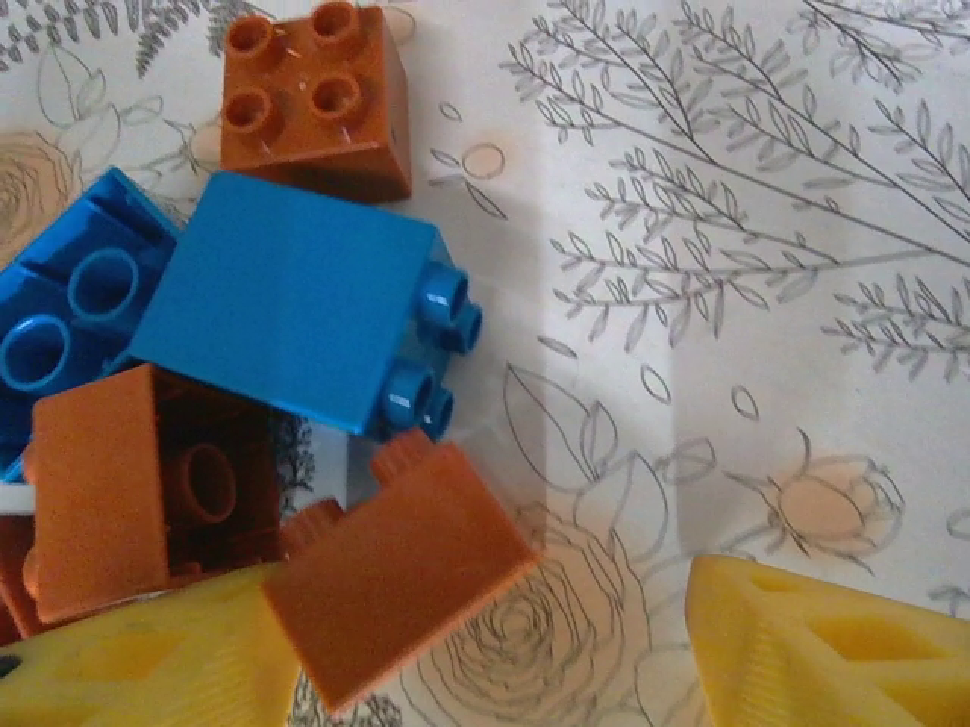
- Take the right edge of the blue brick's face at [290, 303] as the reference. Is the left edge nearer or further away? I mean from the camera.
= Further away
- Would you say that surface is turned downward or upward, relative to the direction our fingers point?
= Up
